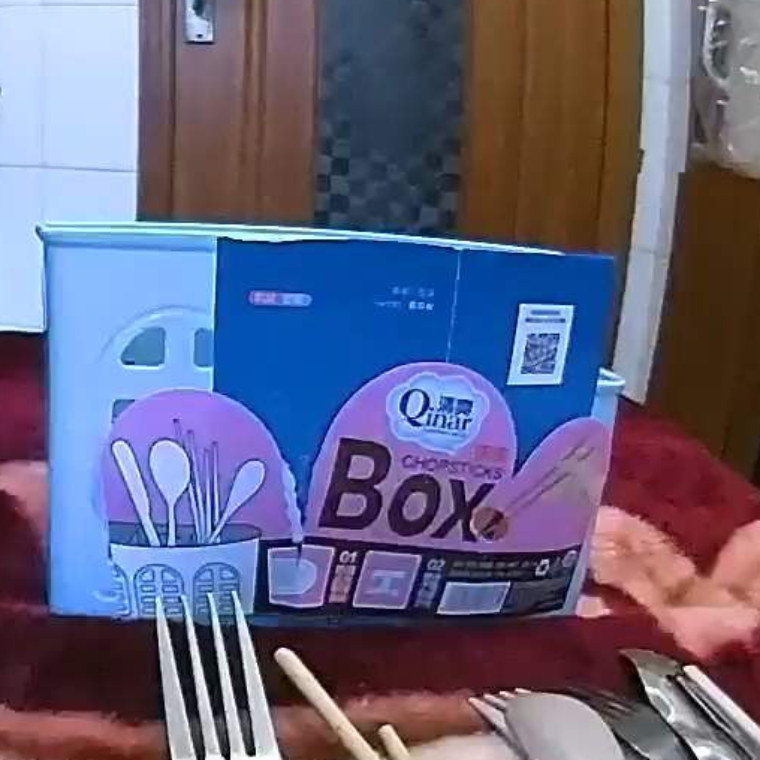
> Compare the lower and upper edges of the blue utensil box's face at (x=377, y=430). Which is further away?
Lower.
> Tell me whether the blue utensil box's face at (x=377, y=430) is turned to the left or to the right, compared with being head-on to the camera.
Right.
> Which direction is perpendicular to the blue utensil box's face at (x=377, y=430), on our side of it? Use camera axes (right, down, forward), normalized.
[0.33, 0.32, -0.89]
